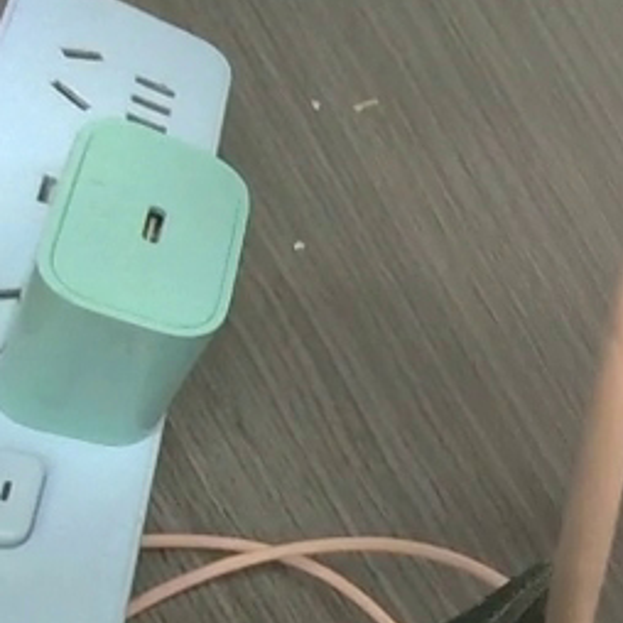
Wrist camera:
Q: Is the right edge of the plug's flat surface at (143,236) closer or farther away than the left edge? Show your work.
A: Normal (right, down, forward): (0.34, -0.54, -0.77)
Result: farther away
